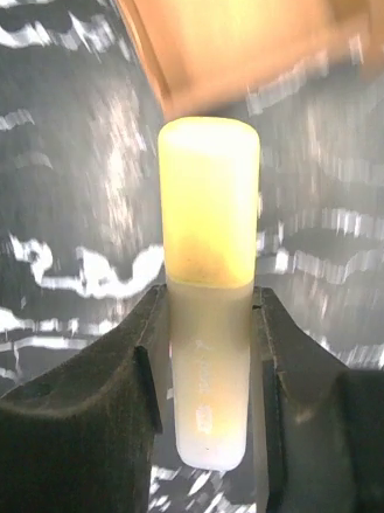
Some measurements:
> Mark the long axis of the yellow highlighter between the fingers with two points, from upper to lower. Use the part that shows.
[212, 118] and [212, 470]
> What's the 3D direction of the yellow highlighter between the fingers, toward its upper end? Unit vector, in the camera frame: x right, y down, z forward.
(-0.02, -0.85, -0.52)
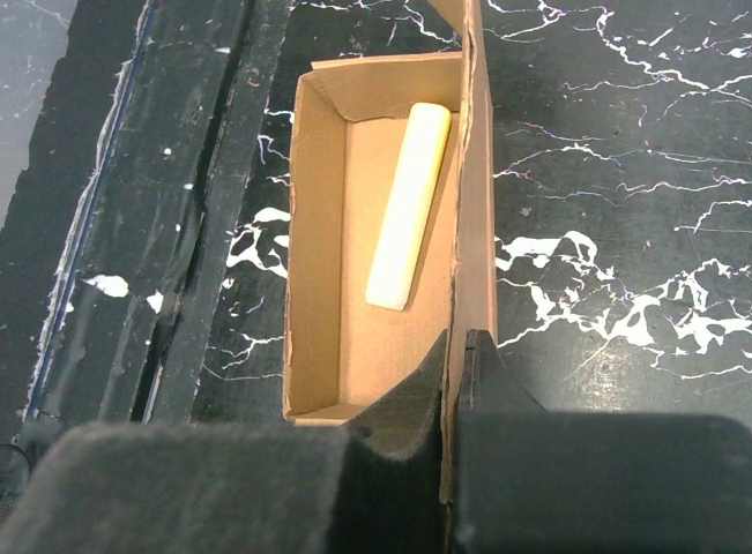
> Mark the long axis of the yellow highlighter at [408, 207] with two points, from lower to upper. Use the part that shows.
[382, 307] and [434, 103]
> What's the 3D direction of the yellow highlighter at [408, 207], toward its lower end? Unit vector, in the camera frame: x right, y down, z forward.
(-0.24, 0.97, -0.04)
